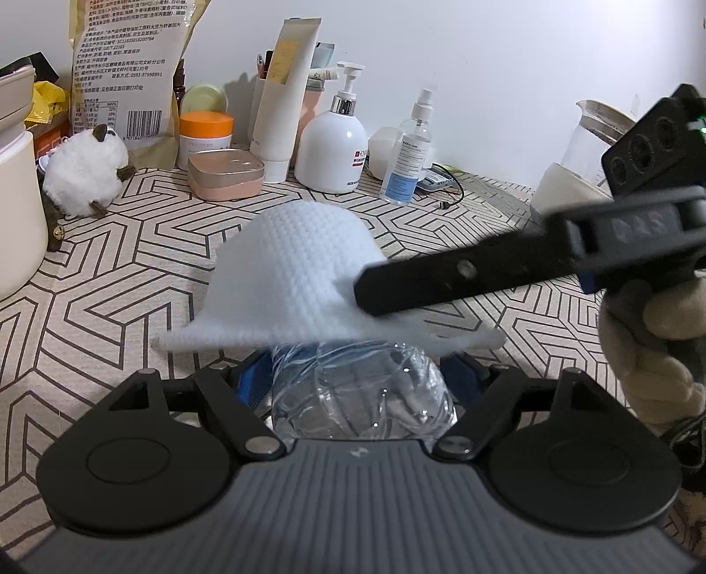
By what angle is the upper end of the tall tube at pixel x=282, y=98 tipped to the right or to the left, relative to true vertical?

1° to the right

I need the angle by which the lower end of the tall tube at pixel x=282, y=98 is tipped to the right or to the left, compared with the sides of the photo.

13° to the left

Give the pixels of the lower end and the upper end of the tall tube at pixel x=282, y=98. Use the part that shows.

x=266, y=183 and x=303, y=15

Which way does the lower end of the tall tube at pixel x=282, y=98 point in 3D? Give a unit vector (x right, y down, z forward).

x=-0.24, y=0.82, z=0.52

